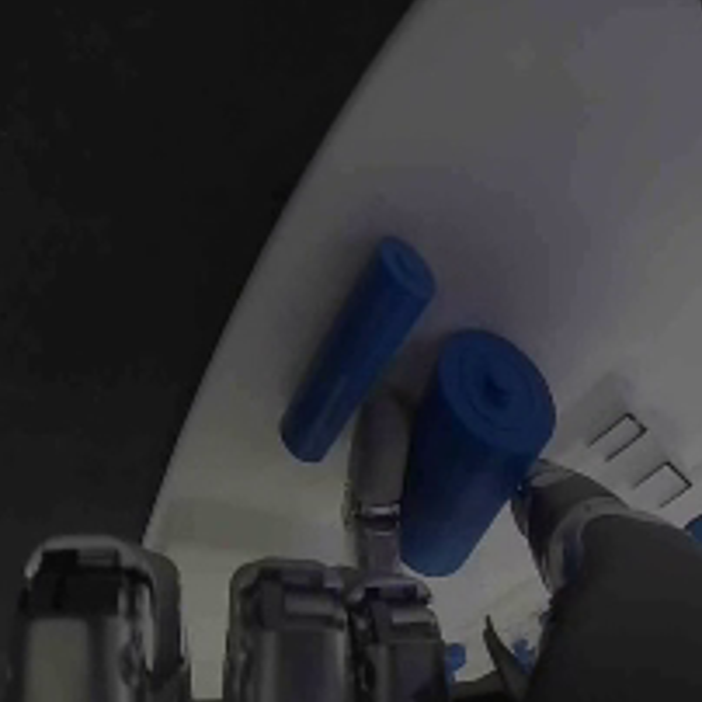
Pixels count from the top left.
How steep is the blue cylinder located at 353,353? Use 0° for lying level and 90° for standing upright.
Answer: 2 degrees
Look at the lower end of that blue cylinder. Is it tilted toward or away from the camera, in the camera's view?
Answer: away from the camera
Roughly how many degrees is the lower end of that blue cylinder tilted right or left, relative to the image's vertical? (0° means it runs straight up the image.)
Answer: left by 31 degrees
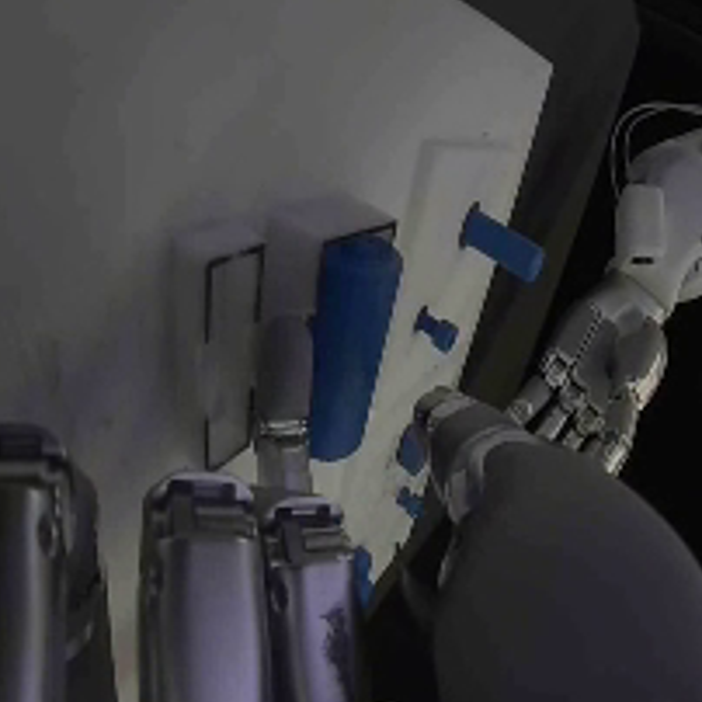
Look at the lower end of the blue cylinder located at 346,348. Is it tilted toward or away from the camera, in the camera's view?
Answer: away from the camera
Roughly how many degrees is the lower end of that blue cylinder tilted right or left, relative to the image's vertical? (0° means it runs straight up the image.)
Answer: left by 7 degrees
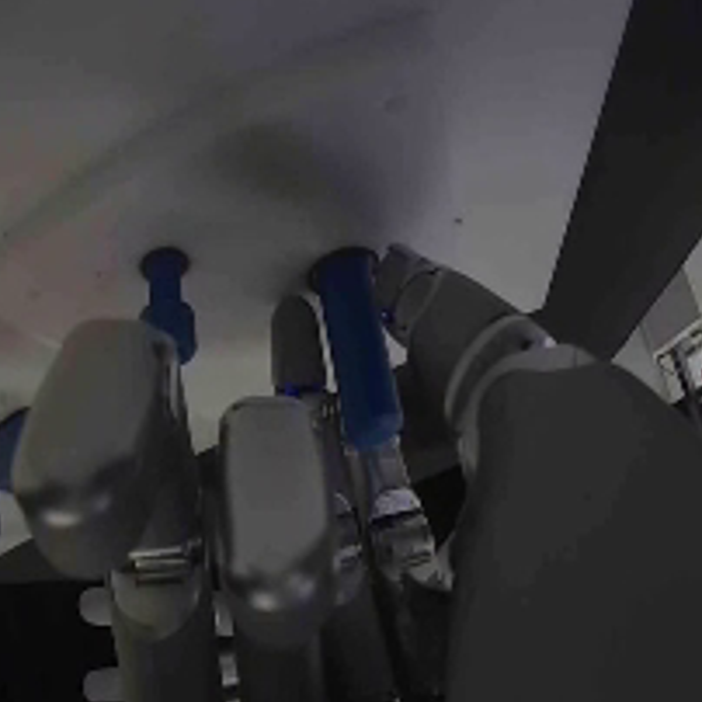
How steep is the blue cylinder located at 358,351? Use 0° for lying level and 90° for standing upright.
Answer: 83 degrees
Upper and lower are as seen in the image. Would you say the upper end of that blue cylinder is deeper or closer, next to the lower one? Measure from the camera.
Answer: deeper
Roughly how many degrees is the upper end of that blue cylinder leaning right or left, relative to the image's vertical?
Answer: left by 12 degrees
